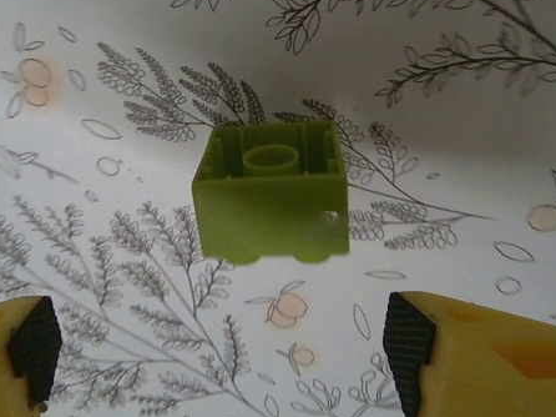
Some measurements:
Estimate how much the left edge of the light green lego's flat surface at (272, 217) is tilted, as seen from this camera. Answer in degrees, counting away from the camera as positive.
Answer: 4
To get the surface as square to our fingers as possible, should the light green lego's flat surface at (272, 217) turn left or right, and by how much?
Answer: Turn it 9° right.
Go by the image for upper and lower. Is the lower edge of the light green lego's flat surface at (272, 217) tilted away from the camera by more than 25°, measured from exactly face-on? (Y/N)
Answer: Y
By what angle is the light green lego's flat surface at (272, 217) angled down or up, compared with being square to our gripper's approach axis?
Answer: 1° up.
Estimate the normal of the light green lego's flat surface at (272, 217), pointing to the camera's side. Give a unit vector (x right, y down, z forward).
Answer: [-0.04, 0.54, -0.84]
